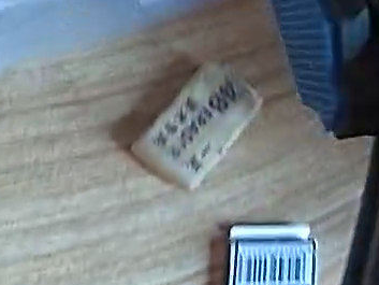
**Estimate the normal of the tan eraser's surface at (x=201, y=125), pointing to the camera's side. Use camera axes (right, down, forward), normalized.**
(0.23, -0.19, -0.95)

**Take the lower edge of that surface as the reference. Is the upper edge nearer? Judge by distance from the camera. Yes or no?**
no

